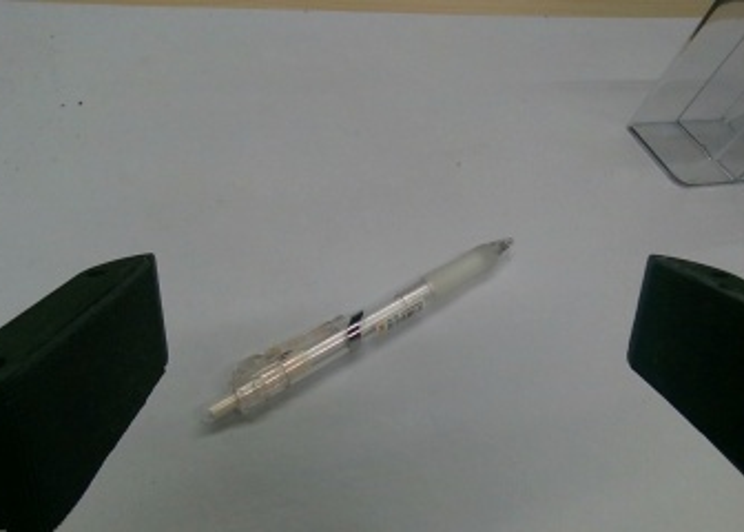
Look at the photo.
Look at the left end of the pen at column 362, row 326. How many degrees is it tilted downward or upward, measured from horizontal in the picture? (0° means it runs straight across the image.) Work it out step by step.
Ends: left column 204, row 409; right column 513, row 245
Result: Downward by 28 deg
